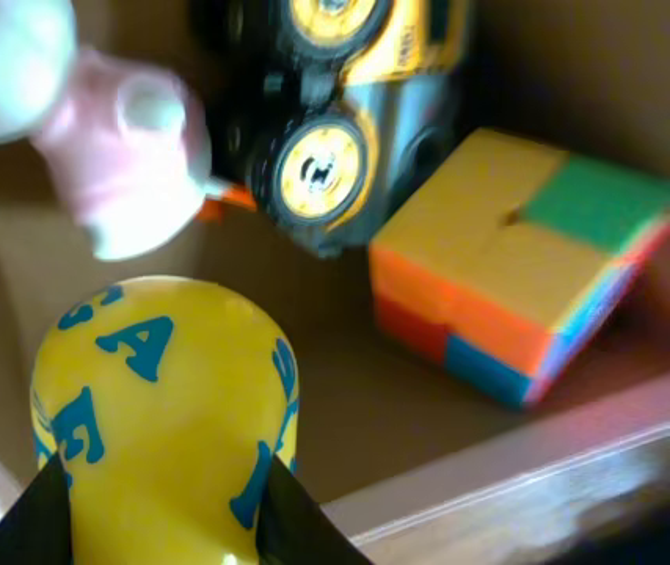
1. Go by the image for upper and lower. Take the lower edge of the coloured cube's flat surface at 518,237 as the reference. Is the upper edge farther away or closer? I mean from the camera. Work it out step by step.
Normal (right, down, forward): (-0.13, -0.40, -0.91)
Result: Farther away
